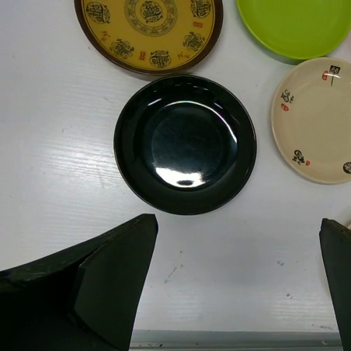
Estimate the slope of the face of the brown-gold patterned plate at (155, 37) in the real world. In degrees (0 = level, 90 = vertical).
2 degrees
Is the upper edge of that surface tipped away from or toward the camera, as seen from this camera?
away
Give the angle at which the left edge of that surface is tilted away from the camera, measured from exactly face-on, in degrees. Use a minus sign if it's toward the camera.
3
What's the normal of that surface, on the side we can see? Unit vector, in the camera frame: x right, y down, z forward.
(-0.02, -0.07, -1.00)
